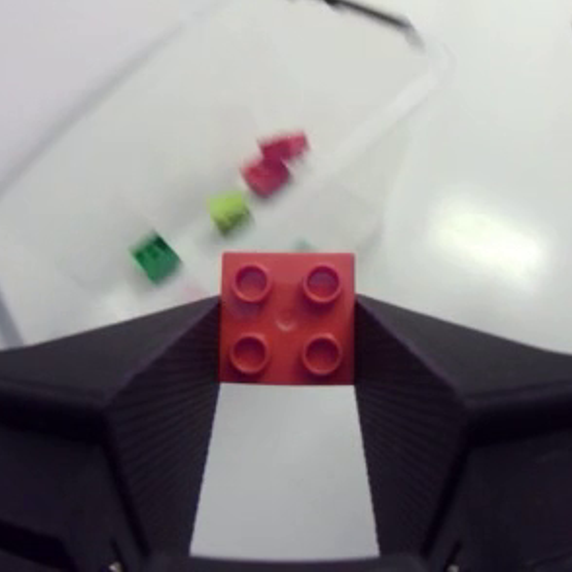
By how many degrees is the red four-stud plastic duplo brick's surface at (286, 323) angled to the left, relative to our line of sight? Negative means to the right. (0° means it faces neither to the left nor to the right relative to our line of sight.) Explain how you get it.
Normal (right, down, forward): [-0.04, -0.10, -0.99]
Result: 2
